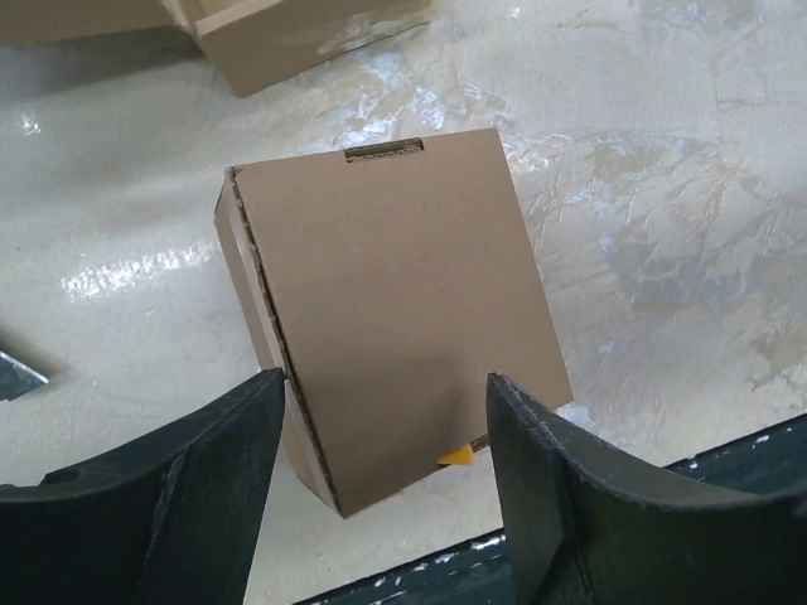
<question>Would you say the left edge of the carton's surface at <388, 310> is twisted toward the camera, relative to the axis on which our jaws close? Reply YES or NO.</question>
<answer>YES</answer>
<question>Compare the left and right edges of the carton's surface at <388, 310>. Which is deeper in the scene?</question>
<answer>Right</answer>
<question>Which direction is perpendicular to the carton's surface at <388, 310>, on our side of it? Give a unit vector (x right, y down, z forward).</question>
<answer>x=0.39, y=-0.08, z=-0.92</answer>
